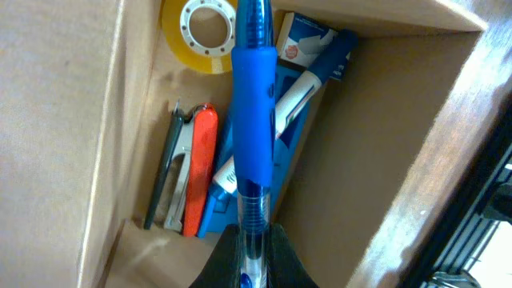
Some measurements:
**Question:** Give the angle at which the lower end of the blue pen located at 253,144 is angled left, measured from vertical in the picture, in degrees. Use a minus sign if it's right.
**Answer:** 0

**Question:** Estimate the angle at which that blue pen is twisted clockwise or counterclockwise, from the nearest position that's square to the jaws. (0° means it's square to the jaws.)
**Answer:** 0 degrees

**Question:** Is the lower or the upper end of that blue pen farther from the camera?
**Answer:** the lower end

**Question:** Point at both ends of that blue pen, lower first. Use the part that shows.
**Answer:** 253,287 and 253,0

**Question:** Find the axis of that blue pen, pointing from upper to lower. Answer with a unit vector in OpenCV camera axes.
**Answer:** [0.00, 0.94, 0.35]

